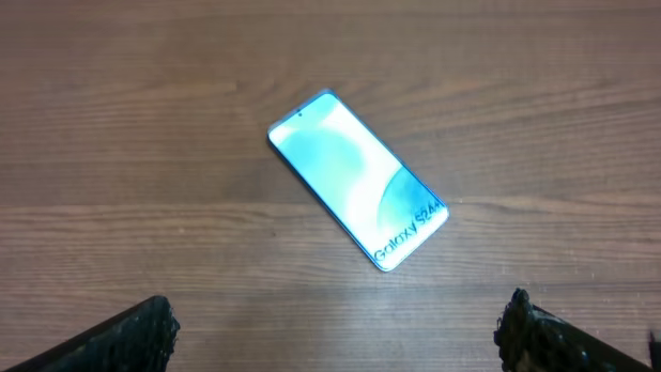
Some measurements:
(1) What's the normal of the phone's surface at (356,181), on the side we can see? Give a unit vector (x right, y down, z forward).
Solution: x=-0.03, y=-0.35, z=-0.94
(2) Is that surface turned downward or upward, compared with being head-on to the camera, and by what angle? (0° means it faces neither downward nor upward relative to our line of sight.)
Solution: 22 degrees up
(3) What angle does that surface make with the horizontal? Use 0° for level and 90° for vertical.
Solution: 1 degree
